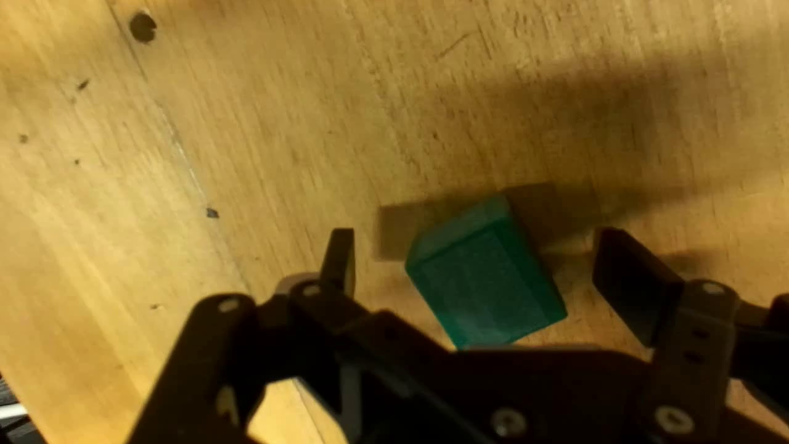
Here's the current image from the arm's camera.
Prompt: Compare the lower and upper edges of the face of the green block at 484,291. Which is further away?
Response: the lower edge

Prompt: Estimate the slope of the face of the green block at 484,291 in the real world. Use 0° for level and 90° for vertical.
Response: 1 degree

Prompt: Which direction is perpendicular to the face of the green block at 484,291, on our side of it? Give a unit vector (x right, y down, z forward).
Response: (-0.14, 0.28, -0.95)

